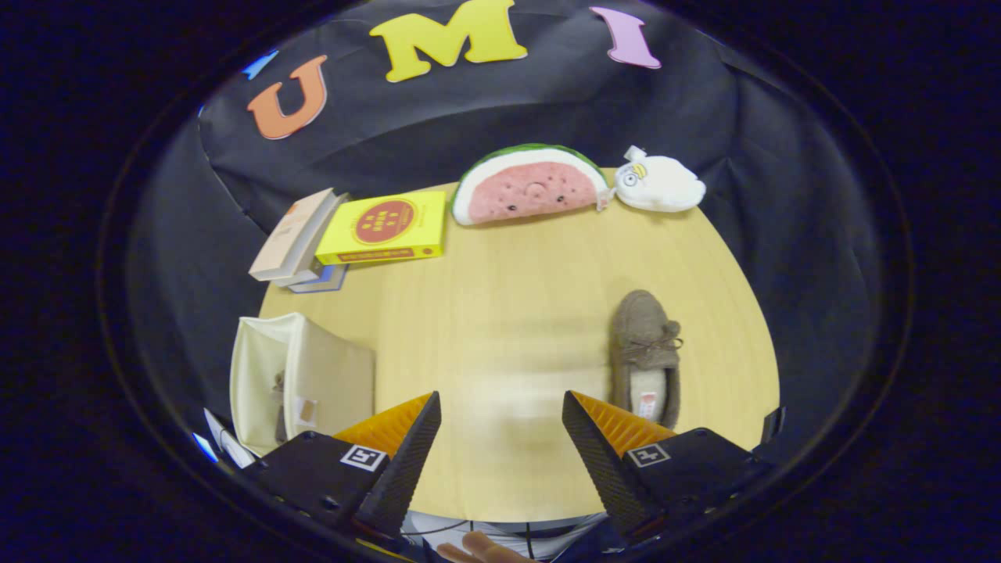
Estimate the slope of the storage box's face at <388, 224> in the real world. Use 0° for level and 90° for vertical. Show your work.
Normal (right, down, forward): [0.03, -0.51, -0.86]
Up: [-0.13, -0.54, -0.83]
Result: 9 degrees
